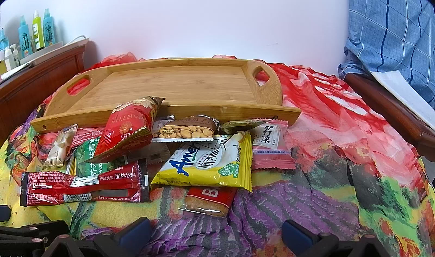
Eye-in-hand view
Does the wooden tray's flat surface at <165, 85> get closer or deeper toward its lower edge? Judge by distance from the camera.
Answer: Closer.
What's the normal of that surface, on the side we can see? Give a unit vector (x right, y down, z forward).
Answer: (0.04, -0.85, -0.53)
